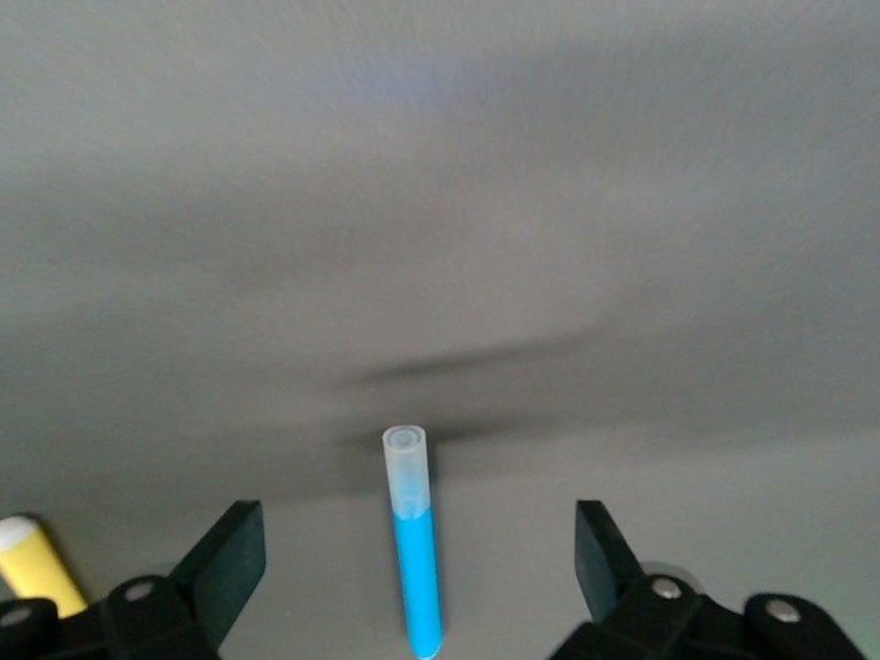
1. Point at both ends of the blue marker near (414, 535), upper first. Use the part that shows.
(401, 426) and (428, 659)
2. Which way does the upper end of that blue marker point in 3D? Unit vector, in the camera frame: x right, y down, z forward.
[-0.05, -0.88, -0.48]
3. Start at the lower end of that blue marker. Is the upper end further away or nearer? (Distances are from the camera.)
Nearer.
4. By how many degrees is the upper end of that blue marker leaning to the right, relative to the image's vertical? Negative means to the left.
-6
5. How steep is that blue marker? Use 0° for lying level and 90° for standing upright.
0 degrees.
